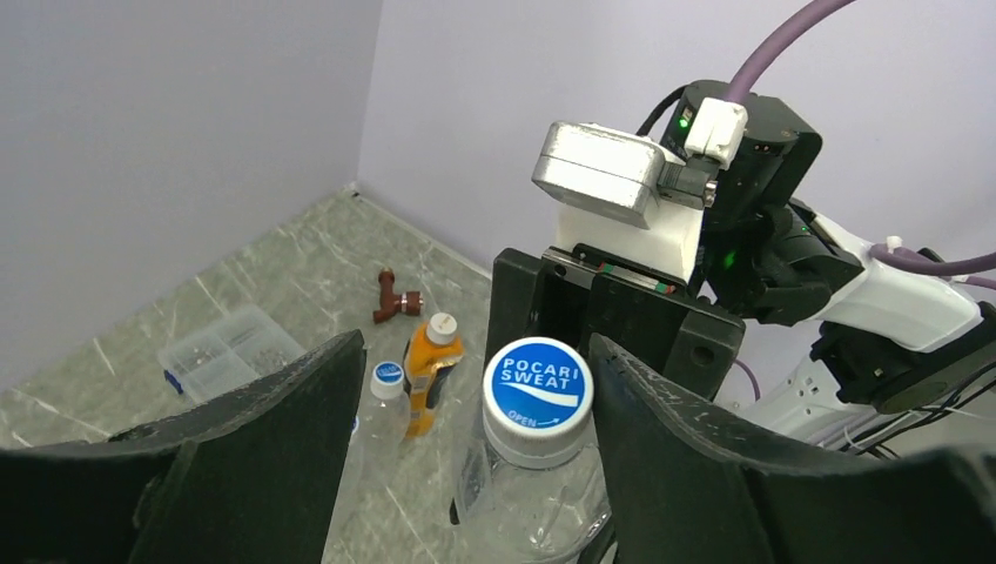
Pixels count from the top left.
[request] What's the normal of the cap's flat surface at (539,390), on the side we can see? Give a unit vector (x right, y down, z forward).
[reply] [-0.01, -0.55, -0.83]
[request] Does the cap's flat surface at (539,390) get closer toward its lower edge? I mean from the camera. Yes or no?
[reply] yes
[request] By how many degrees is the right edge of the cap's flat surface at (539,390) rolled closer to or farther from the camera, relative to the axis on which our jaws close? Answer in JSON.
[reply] {"direction": "closer", "degrees": 1}
